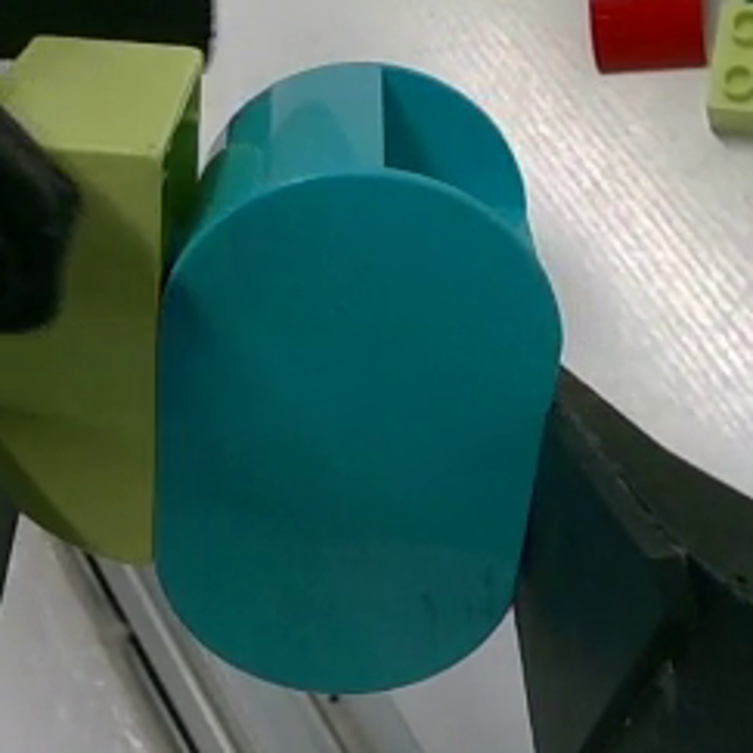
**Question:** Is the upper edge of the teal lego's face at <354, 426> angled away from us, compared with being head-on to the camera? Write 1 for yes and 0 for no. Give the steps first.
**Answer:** Normal (right, down, forward): [0.05, 0.51, -0.86]
Result: 0

